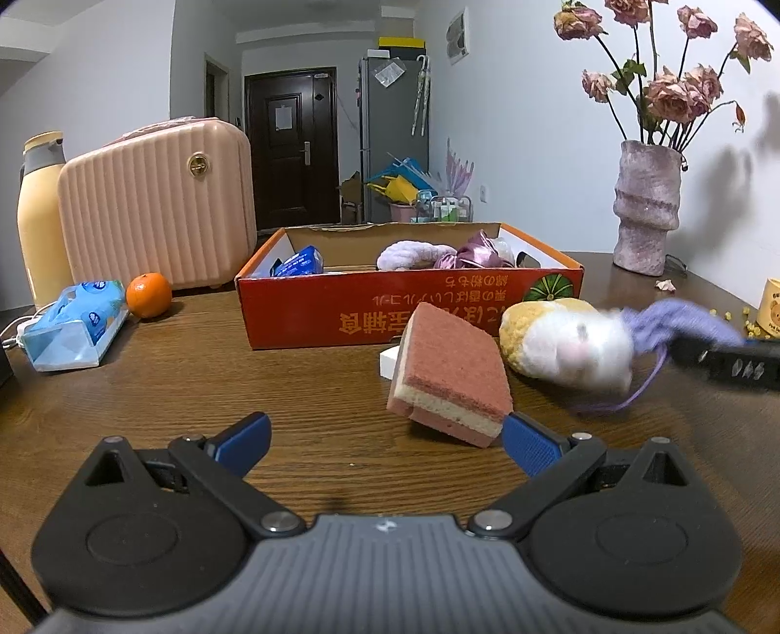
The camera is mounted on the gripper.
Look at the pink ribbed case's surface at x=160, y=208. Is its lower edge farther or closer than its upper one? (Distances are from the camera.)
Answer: farther
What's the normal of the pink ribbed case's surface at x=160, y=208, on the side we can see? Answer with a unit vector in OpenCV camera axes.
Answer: [0.19, 0.42, -0.89]
